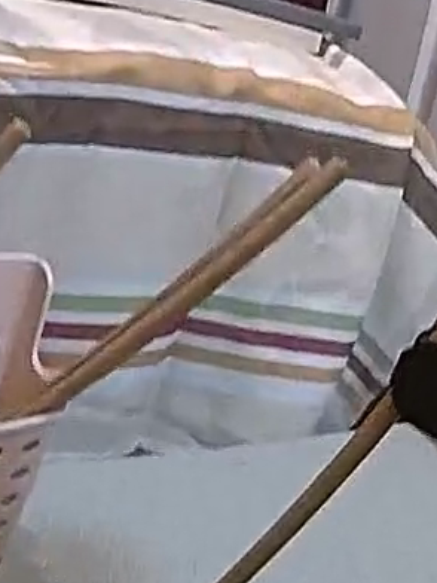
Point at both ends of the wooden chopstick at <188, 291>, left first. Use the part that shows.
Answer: <27, 415> and <339, 157>
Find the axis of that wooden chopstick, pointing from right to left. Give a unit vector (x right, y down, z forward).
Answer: x=-0.78, y=0.61, z=0.14
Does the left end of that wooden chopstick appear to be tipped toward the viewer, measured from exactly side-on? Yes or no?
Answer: No.
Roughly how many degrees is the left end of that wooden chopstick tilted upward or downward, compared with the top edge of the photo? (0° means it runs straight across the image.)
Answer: 40 degrees downward.
